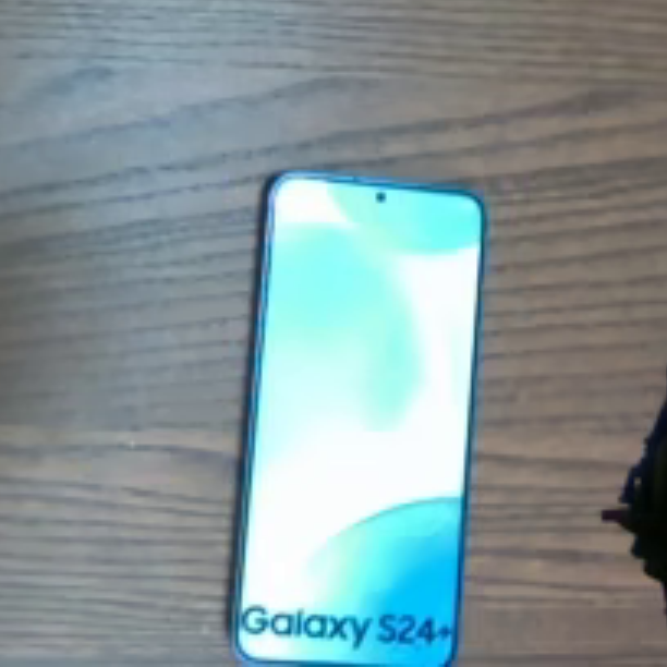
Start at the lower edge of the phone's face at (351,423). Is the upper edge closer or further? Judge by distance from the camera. Closer
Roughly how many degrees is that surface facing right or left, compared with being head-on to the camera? Right by 20°
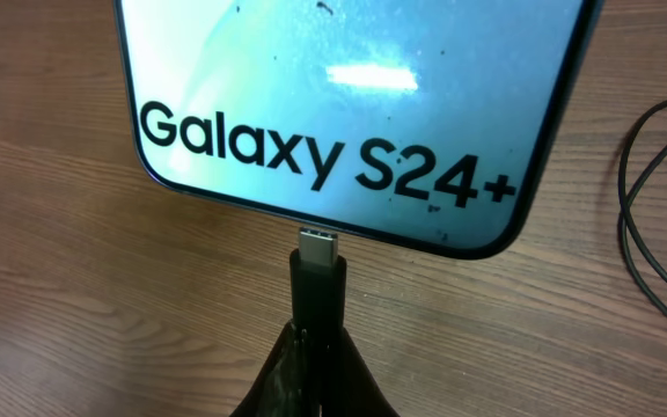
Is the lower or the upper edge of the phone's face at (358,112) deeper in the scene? Lower
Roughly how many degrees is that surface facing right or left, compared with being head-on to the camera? Left by 13°
